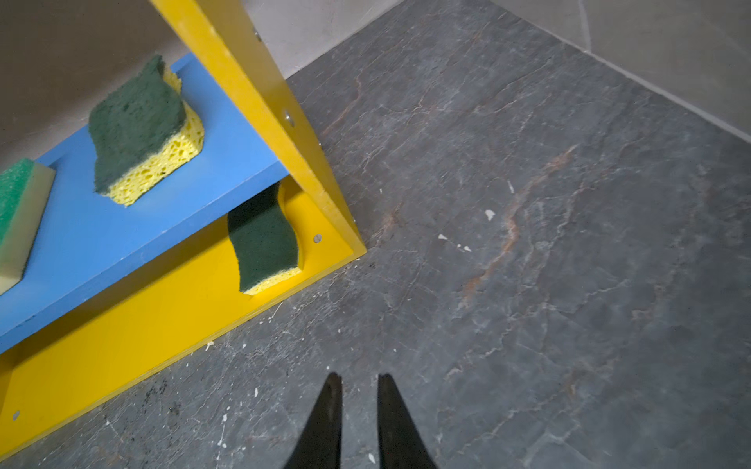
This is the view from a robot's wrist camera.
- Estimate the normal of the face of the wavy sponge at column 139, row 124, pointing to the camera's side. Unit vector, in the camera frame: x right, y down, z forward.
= x=-0.23, y=-0.42, z=-0.88
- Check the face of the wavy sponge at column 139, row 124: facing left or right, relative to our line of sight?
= Left.
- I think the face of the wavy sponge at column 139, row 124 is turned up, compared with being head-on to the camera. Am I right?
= Yes.
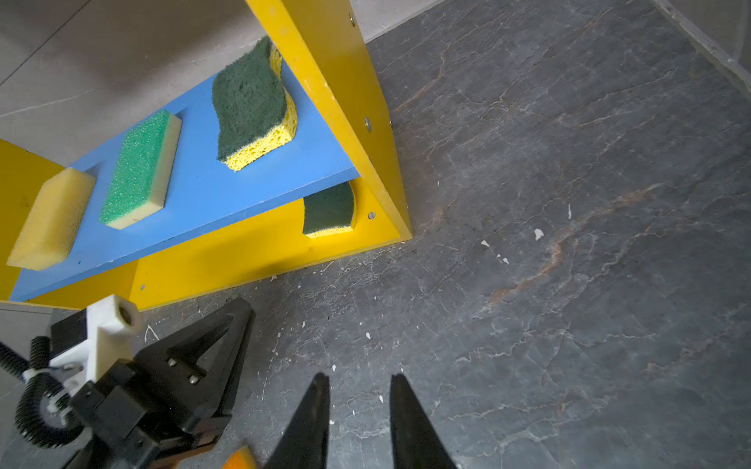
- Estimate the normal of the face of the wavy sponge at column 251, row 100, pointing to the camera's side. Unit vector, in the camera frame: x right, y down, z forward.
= x=-0.31, y=-0.34, z=-0.89
